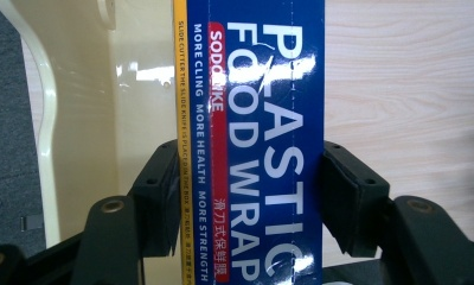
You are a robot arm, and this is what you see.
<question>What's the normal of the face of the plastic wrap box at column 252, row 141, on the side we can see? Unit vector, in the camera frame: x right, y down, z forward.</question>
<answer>x=0.16, y=0.06, z=-0.99</answer>
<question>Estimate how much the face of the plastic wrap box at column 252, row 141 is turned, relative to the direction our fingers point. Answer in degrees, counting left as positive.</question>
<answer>-6</answer>
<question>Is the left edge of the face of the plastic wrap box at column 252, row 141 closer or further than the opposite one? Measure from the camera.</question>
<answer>closer</answer>
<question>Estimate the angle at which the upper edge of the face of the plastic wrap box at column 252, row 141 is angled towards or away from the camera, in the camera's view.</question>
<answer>towards the camera by 3°</answer>
